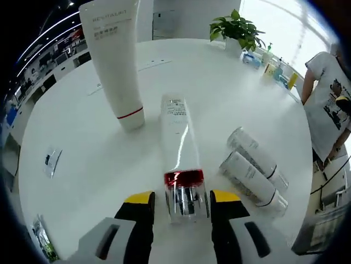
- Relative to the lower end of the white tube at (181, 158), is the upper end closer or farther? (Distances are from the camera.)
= Farther.
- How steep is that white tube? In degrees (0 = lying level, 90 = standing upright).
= 4°.
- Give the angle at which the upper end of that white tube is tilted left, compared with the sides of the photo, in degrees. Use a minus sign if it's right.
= 7
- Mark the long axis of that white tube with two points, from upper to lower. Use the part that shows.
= (173, 94) and (188, 221)
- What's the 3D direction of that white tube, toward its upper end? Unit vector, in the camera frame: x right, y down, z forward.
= (-0.09, -0.84, 0.53)
